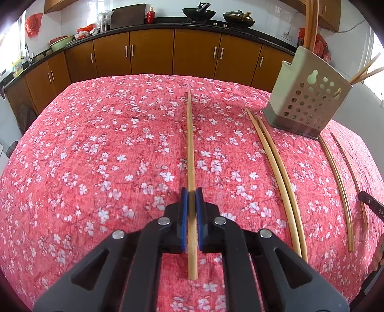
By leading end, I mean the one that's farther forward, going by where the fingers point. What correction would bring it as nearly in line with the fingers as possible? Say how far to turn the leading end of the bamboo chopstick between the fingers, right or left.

Turn it 1 degree right

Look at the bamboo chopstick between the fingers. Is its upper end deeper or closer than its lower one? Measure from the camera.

Deeper

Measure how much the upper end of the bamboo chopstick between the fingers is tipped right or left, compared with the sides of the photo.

1 degree left

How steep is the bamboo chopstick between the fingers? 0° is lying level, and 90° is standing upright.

1 degree

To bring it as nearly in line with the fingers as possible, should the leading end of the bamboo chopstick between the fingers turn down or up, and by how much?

Turn it 35 degrees down

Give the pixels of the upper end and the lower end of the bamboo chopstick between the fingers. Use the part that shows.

[189, 90] and [193, 279]

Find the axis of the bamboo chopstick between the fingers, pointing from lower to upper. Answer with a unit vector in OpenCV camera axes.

x=-0.02, y=-0.77, z=0.64

